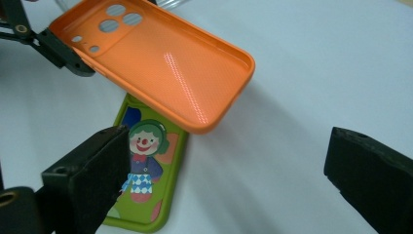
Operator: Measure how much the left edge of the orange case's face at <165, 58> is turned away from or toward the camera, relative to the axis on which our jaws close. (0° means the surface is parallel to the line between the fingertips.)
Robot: away by 2 deg
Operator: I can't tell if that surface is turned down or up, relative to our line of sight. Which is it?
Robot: up
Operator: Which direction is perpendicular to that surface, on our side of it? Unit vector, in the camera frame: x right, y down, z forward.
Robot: x=-0.02, y=-0.43, z=-0.90
